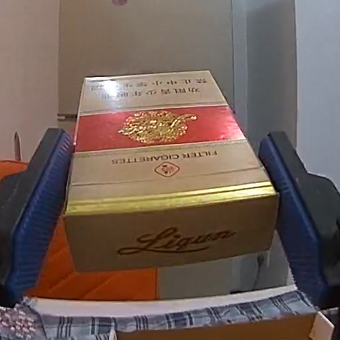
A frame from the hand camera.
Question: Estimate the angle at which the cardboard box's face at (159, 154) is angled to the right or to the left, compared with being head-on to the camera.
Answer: 4 degrees left

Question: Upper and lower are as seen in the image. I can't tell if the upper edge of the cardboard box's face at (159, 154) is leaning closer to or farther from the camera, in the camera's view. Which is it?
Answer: Farther

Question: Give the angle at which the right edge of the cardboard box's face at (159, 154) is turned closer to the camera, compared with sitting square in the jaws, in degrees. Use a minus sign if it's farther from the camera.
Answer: 2

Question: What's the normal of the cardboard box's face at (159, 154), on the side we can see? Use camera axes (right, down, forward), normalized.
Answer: [-0.02, -0.80, -0.60]

